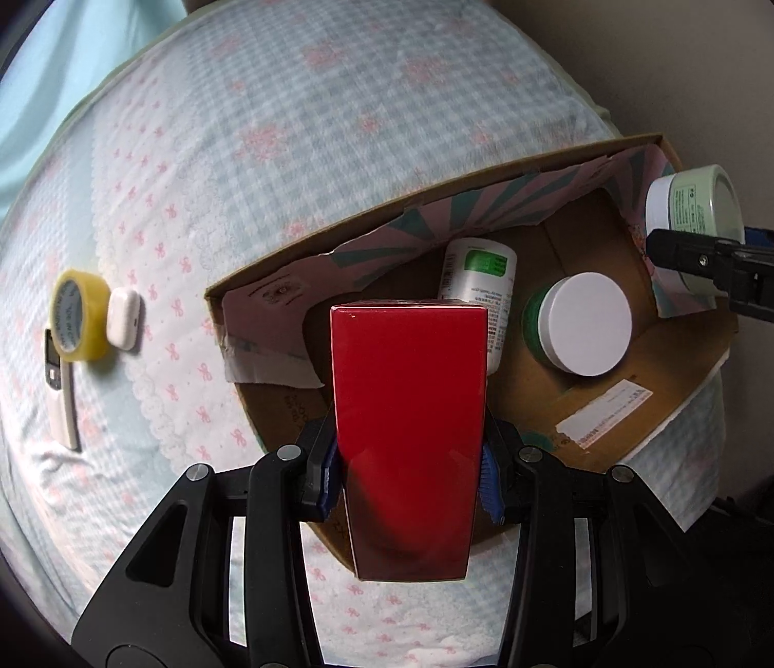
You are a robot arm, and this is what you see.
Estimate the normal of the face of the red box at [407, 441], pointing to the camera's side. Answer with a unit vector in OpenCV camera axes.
(-0.05, 0.04, -1.00)
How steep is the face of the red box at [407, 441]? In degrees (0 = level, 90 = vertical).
3°.
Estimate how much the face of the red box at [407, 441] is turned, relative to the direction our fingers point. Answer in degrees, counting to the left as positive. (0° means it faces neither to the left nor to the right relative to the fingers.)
-1
